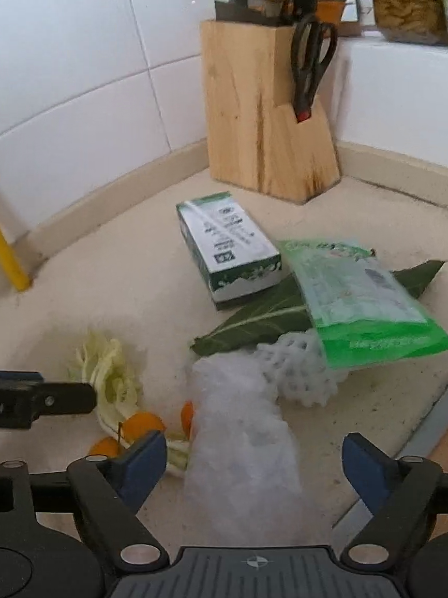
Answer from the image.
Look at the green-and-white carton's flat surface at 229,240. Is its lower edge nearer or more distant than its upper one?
Nearer
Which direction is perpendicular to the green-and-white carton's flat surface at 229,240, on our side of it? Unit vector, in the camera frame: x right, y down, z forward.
(-0.15, -0.76, -0.63)
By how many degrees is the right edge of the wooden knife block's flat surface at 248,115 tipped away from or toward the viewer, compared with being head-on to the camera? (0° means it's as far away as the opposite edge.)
Toward by 47 degrees
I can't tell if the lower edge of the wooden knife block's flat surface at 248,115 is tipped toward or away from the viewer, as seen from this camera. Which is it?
Away
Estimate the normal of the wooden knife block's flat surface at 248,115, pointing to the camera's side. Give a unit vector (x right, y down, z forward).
(-0.73, 0.55, -0.41)
